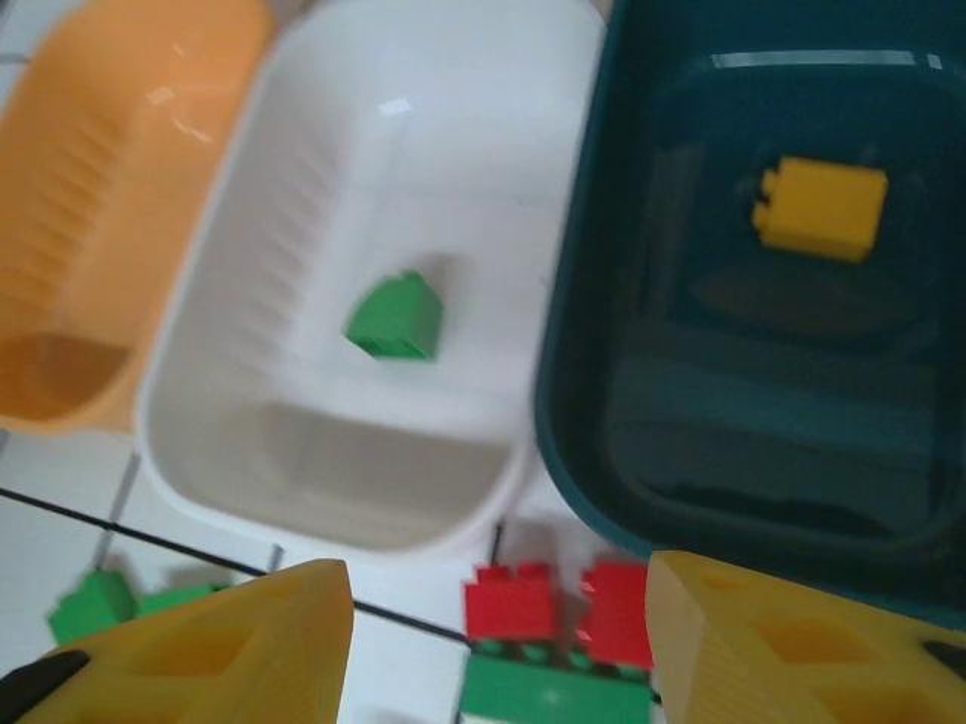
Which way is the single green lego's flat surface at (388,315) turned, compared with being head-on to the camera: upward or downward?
Up
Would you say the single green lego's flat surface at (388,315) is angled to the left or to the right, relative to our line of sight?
Left
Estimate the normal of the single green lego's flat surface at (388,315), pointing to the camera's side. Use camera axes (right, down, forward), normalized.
[-0.25, -0.30, -0.92]
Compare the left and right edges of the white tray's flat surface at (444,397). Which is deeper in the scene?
Left
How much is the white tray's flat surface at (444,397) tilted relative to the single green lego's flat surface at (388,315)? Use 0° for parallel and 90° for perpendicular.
0 degrees
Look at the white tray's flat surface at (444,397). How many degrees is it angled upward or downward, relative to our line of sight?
Up by 15 degrees
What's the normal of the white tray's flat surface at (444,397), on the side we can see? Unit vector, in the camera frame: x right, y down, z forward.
[-0.26, -0.30, -0.92]
